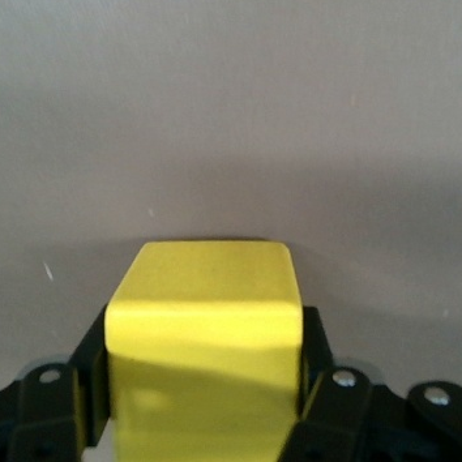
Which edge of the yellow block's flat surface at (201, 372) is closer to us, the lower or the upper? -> The upper edge.
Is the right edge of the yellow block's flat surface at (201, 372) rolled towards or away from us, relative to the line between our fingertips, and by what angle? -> 2° away from us.
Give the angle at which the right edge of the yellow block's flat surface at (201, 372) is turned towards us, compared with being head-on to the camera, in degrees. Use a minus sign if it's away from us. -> 3
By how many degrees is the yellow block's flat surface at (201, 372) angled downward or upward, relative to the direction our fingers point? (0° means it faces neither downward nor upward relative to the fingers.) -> 1° downward.
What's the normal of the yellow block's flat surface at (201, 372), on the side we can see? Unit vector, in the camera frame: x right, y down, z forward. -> x=0.00, y=0.28, z=-0.96
